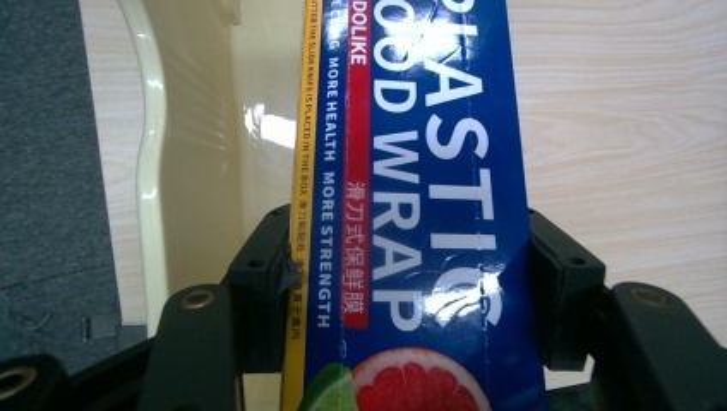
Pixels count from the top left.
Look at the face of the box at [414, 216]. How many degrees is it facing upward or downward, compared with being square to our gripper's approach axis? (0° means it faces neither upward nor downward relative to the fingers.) 33° upward.
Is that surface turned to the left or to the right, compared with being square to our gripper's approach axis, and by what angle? 3° to the right.
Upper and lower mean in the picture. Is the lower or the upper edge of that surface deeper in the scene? The upper edge.
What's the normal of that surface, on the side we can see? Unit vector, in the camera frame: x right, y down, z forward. x=0.05, y=-0.27, z=-0.96
